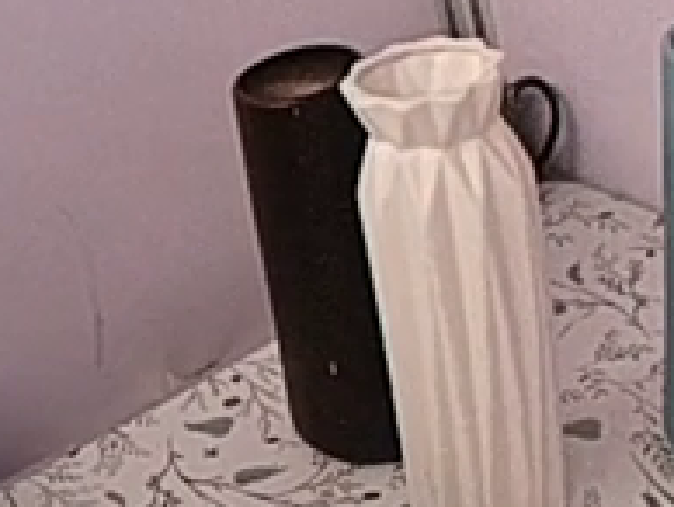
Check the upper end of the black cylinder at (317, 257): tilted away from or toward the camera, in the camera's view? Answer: toward
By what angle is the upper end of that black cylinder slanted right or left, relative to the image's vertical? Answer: 8 degrees left
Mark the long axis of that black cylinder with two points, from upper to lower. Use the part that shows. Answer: (281, 50) and (340, 465)
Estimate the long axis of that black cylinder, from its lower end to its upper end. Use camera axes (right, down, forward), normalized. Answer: (-0.11, -0.88, -0.47)
